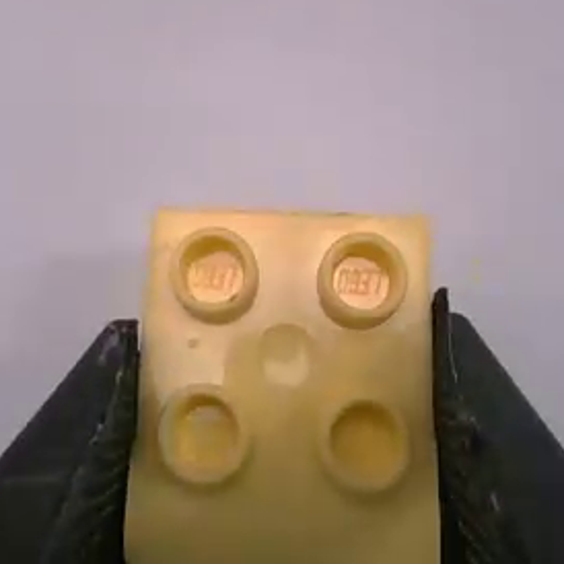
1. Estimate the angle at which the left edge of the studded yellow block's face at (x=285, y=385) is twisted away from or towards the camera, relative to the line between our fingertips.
4° away
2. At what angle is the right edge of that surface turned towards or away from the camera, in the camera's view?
3° towards
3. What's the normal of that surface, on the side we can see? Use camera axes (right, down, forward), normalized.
[-0.05, -0.11, -0.99]
